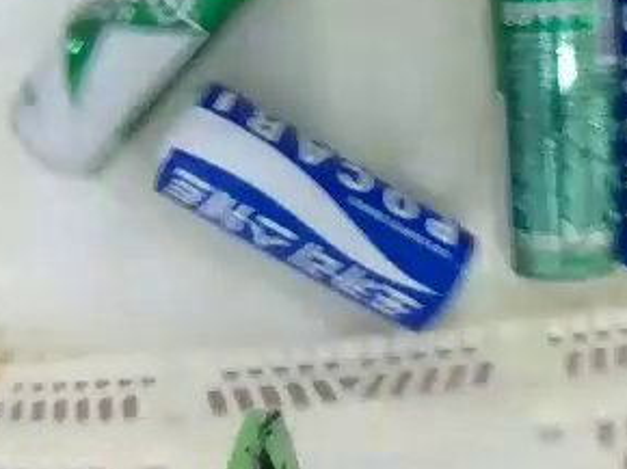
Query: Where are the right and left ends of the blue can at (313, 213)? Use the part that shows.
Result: (453, 294) and (174, 130)
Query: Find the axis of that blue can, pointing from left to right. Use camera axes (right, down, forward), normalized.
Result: x=0.86, y=0.49, z=0.14
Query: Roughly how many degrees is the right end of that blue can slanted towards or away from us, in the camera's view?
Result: Away by 7 degrees
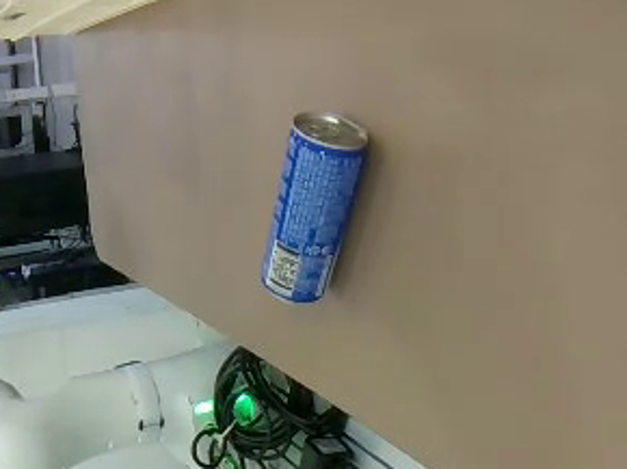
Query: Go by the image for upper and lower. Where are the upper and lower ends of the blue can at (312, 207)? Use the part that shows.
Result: (335, 114) and (287, 301)
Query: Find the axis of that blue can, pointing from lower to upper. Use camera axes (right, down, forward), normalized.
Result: x=0.23, y=-0.83, z=-0.50
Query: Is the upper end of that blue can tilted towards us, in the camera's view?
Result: Yes
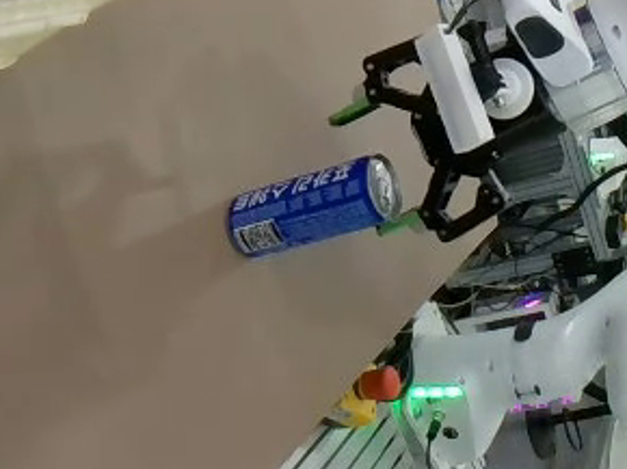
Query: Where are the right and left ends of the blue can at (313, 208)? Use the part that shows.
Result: (398, 184) and (228, 233)
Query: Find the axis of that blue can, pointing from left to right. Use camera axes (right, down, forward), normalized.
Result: x=0.85, y=-0.22, z=-0.48
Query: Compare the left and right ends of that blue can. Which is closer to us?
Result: Right
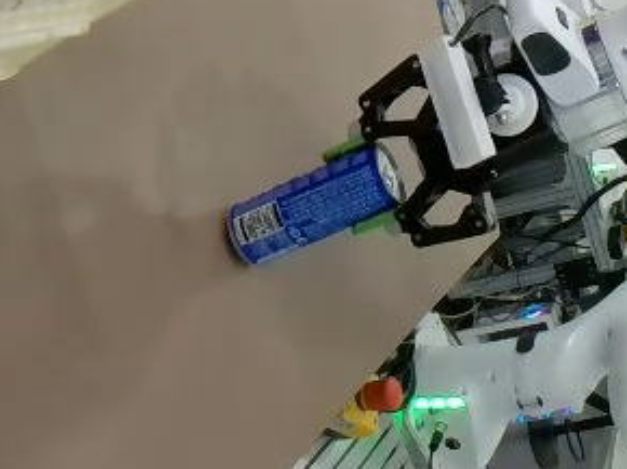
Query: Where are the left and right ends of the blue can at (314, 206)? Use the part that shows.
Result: (231, 242) and (397, 171)
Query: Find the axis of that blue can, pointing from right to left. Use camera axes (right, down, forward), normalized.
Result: x=-0.85, y=0.35, z=0.38
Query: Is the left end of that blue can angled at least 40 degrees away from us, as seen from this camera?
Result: No
